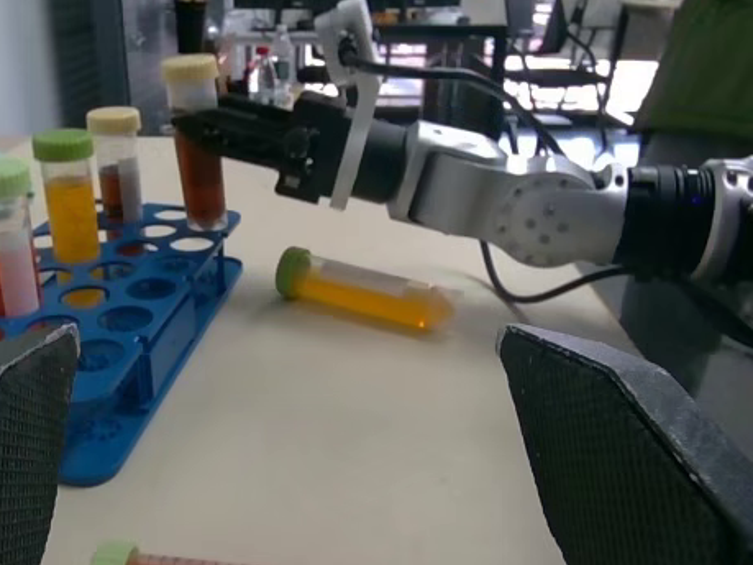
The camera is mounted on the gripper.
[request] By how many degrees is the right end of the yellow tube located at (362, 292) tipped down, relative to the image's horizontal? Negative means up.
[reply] 15
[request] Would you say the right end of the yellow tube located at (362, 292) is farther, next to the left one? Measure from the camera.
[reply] no
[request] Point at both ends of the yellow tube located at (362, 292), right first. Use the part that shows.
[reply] (451, 317) and (277, 269)
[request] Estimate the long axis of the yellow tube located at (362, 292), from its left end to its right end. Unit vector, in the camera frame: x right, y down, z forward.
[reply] (0.93, 0.25, -0.28)
